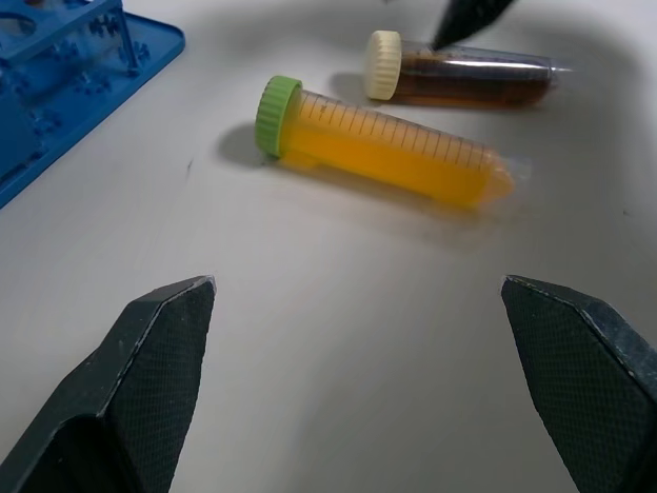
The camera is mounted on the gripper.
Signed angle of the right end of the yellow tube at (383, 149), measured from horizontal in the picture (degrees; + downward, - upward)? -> 19
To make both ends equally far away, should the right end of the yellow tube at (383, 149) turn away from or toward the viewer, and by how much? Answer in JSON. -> {"turn": "away", "degrees": 3}
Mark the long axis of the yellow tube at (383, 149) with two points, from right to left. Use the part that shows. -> (510, 193) and (258, 108)
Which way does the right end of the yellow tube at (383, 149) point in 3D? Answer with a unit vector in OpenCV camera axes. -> (0.93, 0.34, -0.10)
